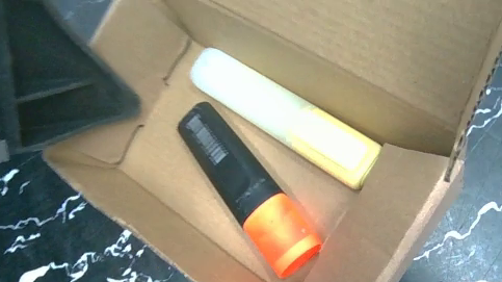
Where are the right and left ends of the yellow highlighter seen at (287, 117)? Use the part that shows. (371, 170) and (196, 60)
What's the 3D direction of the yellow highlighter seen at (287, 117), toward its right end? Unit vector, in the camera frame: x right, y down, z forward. [0.67, 0.45, -0.59]
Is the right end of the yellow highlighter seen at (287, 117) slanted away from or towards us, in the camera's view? towards
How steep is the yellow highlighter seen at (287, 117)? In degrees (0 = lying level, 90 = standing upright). 14°
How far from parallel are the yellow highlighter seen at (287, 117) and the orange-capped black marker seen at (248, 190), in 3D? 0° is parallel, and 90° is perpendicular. 14°
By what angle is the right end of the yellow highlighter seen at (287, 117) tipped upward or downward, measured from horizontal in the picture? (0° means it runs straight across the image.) 32° down
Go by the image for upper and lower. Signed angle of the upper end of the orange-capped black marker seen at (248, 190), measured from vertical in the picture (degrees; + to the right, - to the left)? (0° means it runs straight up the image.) -36
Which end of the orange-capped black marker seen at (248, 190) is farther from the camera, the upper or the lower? upper
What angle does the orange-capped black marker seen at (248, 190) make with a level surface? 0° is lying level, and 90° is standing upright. 15°
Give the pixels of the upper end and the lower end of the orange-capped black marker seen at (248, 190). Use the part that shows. (189, 109) and (303, 265)
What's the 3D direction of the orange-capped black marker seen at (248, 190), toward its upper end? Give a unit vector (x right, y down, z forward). [-0.50, -0.62, 0.60]
